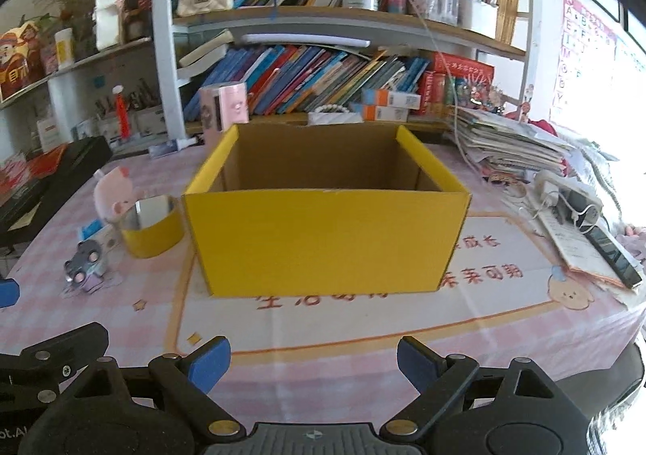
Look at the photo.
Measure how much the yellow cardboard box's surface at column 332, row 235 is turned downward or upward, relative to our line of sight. down by 37°
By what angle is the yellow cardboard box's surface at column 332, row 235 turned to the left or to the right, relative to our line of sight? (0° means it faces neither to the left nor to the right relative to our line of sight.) right by 6°
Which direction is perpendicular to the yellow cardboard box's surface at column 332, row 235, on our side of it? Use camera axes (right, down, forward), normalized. [0.07, 0.58, -0.82]
